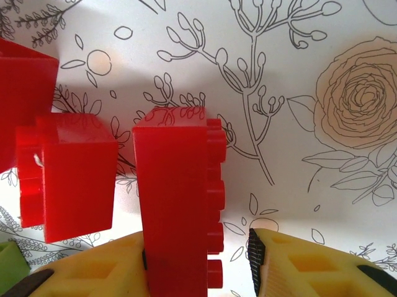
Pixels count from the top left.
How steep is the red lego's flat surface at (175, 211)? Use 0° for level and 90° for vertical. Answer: 4°
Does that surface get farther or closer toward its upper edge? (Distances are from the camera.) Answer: Closer
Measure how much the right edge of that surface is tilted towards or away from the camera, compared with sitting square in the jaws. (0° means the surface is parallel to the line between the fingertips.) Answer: Away from the camera by 1°
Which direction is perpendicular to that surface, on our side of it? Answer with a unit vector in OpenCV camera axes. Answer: x=0.02, y=0.34, z=-0.94
